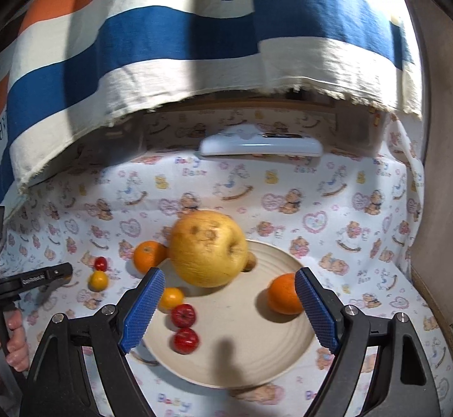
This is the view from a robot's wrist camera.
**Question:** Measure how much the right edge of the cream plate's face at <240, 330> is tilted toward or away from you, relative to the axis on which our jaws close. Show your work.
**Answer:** Normal (right, down, forward): x=-0.05, y=-0.87, z=-0.50
Line between the fingertips: x=1.00, y=0.00, z=-0.01
Result: Toward me by 2°

